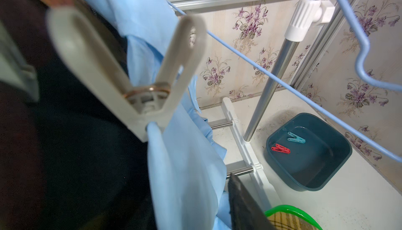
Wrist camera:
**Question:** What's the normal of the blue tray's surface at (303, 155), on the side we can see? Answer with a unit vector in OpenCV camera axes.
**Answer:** [0.00, -0.57, -0.82]

